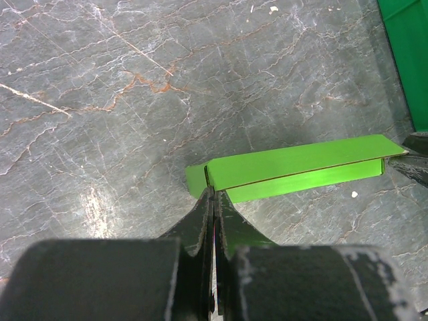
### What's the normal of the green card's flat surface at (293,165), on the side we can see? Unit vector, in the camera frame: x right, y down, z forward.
[0.02, -0.77, -0.64]

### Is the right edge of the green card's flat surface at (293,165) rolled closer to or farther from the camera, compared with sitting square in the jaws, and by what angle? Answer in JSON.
{"direction": "farther", "degrees": 2}

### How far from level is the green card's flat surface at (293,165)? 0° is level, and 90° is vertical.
49°

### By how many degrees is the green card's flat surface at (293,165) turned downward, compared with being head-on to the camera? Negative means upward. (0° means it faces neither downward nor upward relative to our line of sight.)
-51

